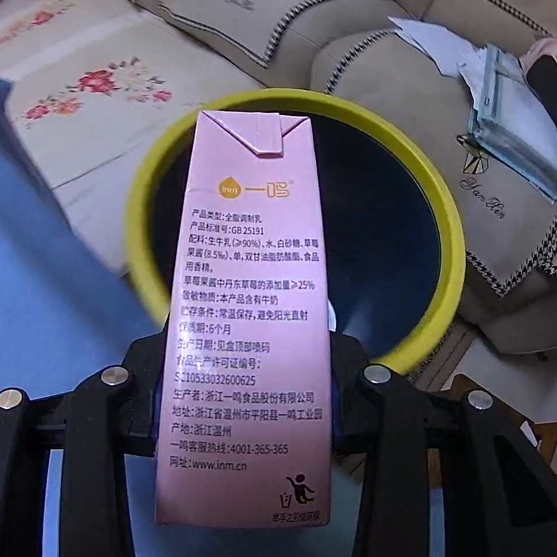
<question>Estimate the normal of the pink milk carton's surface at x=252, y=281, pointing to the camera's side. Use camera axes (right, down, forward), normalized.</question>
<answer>x=0.14, y=-0.29, z=-0.95</answer>
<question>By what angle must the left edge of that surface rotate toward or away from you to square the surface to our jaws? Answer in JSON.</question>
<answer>{"turn": "away", "degrees": 2}</answer>
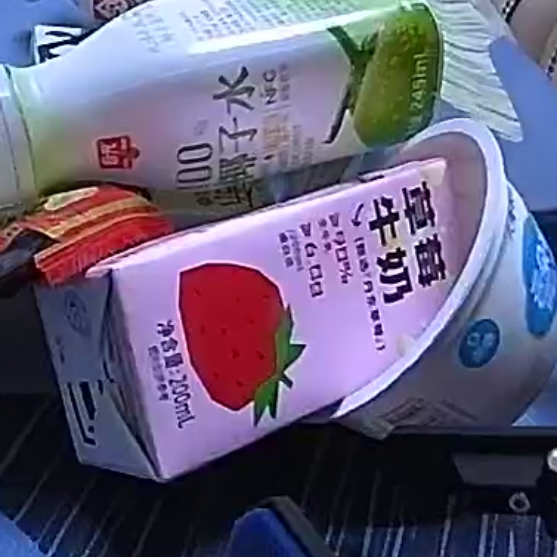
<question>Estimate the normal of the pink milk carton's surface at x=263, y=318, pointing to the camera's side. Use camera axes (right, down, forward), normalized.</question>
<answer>x=0.56, y=-0.09, z=-0.83</answer>
